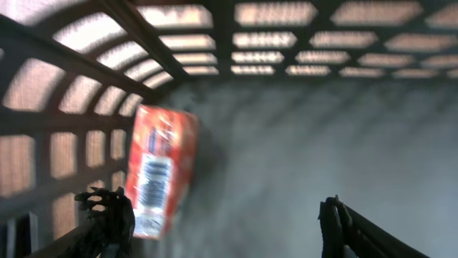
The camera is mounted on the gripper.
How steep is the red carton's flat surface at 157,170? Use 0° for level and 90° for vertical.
6°
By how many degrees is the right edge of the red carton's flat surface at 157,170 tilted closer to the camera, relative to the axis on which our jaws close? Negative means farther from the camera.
-6
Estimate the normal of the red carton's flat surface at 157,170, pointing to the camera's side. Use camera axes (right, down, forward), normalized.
x=0.10, y=0.06, z=-0.99
